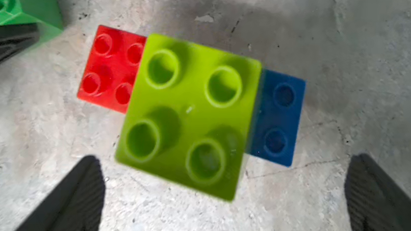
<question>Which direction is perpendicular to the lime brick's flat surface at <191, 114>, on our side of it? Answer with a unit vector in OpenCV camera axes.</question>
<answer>[-0.15, 0.09, -0.98]</answer>
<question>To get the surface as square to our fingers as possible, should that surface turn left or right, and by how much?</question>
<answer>Turn it 9° right.</answer>
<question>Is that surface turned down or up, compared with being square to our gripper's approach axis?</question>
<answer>Up.</answer>
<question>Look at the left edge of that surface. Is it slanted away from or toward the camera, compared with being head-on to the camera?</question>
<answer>Away from the camera.</answer>
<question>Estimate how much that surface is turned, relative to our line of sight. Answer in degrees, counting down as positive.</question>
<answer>5</answer>
